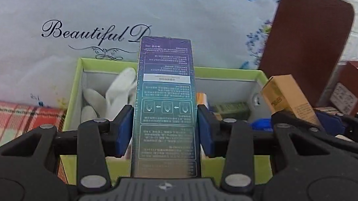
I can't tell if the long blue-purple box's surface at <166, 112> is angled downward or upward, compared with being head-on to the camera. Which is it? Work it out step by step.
Normal (right, down, forward): x=0.10, y=-0.57, z=-0.82
Result: Up.

